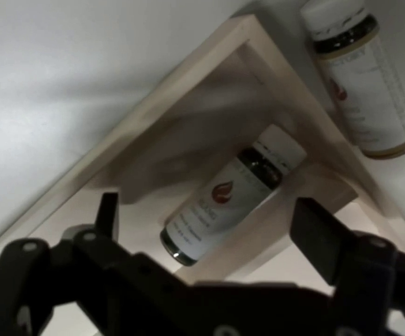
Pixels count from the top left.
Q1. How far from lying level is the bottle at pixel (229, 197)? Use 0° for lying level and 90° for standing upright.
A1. 2°

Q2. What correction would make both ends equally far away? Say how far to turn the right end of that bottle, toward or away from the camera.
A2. turn it away from the camera by 6°

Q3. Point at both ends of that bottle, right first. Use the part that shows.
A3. (291, 137) and (170, 254)

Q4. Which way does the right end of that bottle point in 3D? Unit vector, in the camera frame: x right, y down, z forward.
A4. (0.69, -0.71, -0.10)

